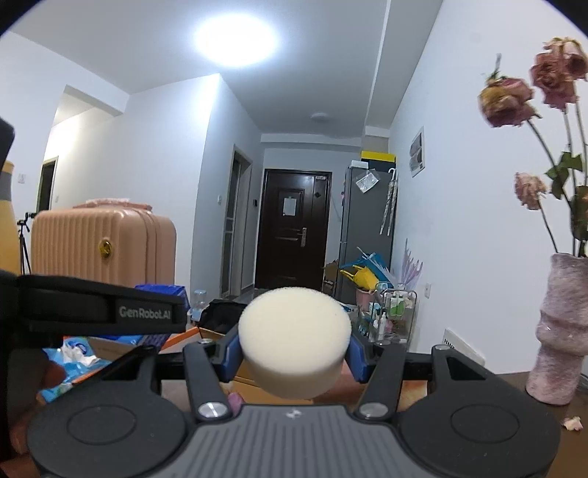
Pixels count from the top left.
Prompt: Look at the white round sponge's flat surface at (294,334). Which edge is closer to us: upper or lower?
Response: lower

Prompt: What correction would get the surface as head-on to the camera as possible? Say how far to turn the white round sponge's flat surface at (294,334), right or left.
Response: 0 degrees

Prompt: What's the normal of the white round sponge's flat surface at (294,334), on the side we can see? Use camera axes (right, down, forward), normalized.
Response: x=0.00, y=-0.82, z=-0.57

